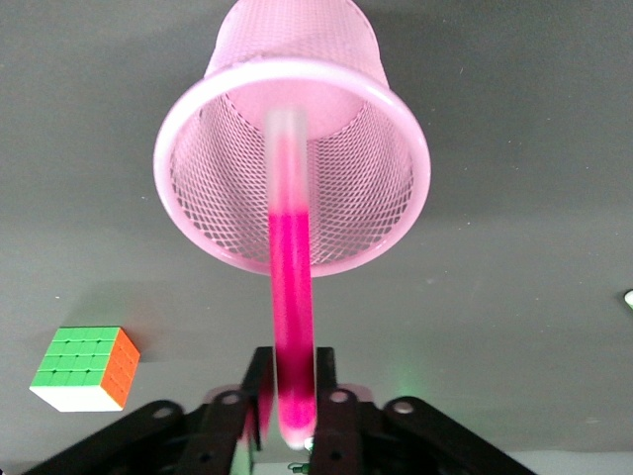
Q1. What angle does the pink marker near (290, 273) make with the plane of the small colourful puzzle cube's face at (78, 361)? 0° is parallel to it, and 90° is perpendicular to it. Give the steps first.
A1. Ends: upper (284, 109); lower (298, 448)
Axis, lower to upper (right, down, forward): (-0.03, -0.99, -0.14)
Other normal: (0.02, -0.68, -0.73)
Result: 51°

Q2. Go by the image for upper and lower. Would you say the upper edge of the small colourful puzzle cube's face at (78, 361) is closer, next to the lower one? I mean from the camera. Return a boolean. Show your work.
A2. Normal (right, down, forward): (0.02, -0.68, -0.73)
Result: False

